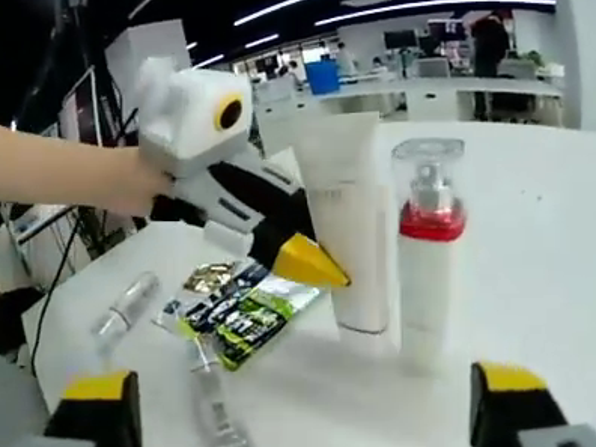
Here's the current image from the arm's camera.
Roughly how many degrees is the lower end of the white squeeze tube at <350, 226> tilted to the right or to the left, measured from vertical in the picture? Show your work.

Ends: lower <370, 337>; upper <326, 116>
Result: 11 degrees right.

